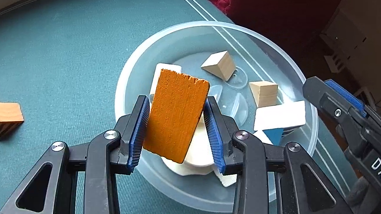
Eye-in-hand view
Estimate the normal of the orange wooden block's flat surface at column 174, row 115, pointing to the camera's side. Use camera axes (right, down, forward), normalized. (-0.11, 0.26, -0.96)
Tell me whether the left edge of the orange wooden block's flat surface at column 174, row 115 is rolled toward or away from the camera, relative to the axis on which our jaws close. away
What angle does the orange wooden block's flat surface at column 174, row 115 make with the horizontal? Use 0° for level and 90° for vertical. 44 degrees
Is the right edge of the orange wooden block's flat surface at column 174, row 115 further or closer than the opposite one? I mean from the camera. closer
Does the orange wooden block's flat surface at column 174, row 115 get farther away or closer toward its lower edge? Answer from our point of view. farther away
